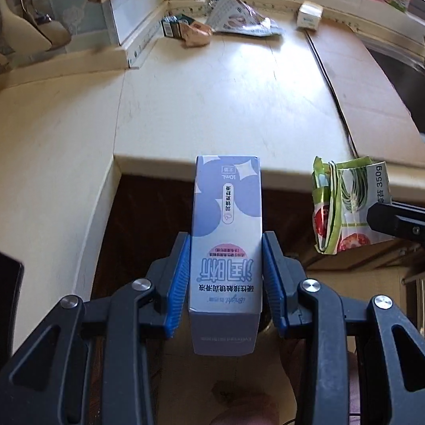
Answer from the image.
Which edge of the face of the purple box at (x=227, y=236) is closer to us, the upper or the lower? Lower.
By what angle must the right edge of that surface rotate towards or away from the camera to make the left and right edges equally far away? 0°.
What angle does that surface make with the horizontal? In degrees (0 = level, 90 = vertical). 4°.
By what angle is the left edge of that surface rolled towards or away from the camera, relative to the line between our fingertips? 2° away.
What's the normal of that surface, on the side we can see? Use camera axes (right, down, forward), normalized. [-0.05, -0.35, -0.94]
